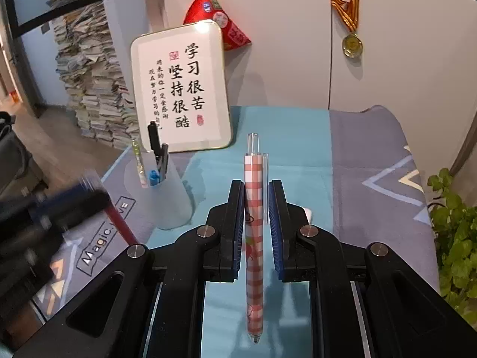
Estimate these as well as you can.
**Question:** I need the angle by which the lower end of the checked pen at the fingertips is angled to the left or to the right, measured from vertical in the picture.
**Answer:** 0 deg.

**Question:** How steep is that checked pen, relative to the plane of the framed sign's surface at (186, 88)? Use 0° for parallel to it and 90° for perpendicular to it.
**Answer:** 21 deg.

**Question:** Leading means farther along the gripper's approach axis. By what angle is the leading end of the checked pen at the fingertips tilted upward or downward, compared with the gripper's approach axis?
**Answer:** 64 deg up.

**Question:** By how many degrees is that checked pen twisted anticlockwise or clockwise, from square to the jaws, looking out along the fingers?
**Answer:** 0 deg.

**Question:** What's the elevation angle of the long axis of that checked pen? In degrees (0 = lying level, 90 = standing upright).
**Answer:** 43 deg.

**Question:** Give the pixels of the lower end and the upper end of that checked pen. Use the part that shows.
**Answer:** (254, 343) and (255, 133)

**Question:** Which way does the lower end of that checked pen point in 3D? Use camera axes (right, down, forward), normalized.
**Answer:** (-0.01, 1.00, 0.03)

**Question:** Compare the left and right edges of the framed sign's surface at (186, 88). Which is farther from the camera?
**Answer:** Left.

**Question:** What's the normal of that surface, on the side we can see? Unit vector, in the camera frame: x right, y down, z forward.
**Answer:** (-0.09, 0.39, -0.92)

